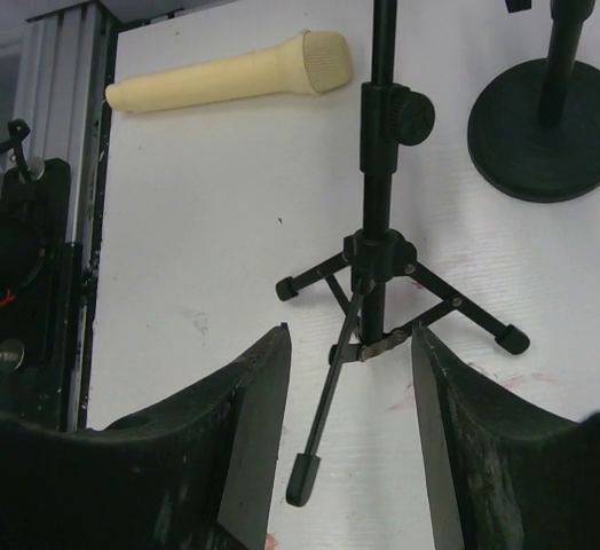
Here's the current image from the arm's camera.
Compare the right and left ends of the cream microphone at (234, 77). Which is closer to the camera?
The right end
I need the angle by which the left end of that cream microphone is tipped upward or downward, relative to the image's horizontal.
Downward by 11°
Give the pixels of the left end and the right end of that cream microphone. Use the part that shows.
(107, 101) and (350, 56)
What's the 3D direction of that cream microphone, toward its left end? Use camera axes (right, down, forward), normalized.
[-0.90, 0.03, 0.43]
